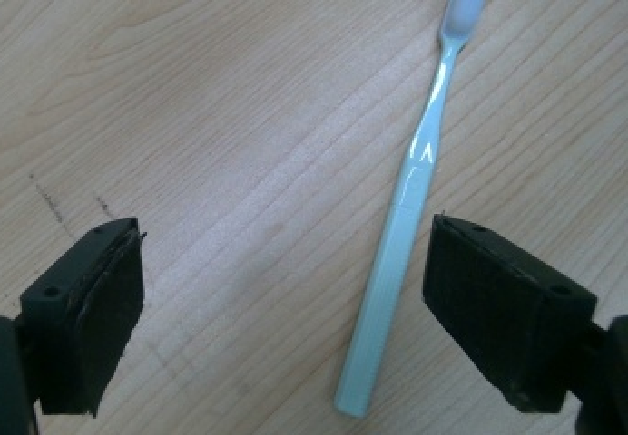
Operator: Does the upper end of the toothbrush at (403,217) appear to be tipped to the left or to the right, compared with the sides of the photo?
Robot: To the right
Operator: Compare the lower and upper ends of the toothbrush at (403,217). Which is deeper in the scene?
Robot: The upper end
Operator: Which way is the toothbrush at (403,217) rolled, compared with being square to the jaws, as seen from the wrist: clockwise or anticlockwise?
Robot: Clockwise
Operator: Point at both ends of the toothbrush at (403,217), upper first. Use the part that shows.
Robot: (463,0) and (347,413)
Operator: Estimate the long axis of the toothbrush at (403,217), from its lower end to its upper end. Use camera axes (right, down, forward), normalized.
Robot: [0.28, -0.95, 0.13]
